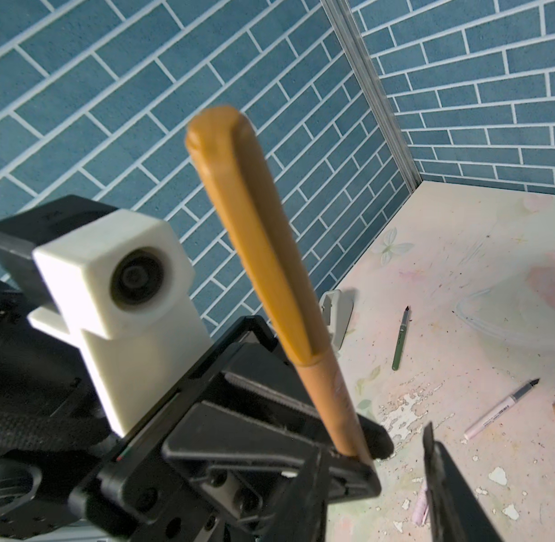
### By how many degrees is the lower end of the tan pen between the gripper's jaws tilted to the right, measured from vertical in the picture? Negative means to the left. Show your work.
Ends: lower x=360, y=470; upper x=207, y=109
Result: 23

